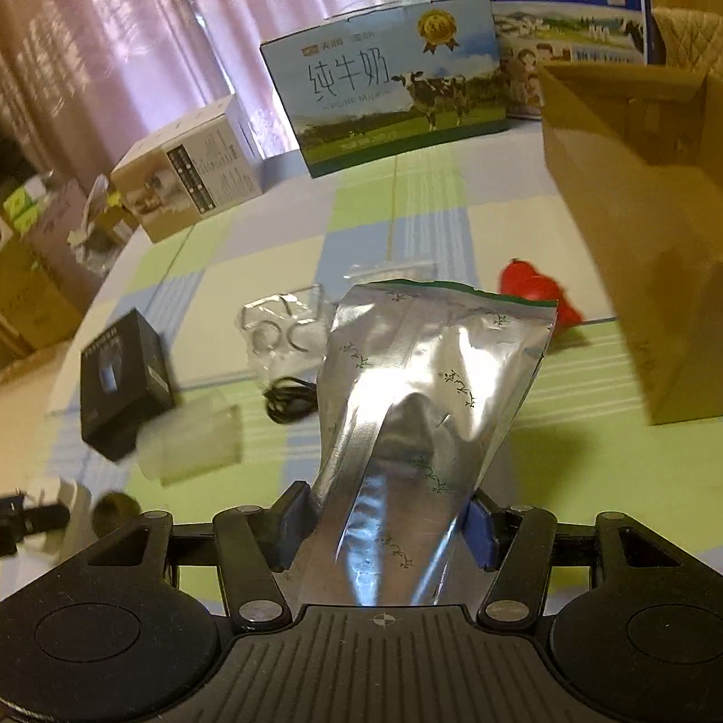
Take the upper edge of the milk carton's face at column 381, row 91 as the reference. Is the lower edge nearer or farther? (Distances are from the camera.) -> farther
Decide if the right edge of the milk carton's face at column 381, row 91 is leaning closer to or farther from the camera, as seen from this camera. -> farther
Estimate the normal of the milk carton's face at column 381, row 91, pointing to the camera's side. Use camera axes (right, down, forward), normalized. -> [0.11, 0.76, -0.64]
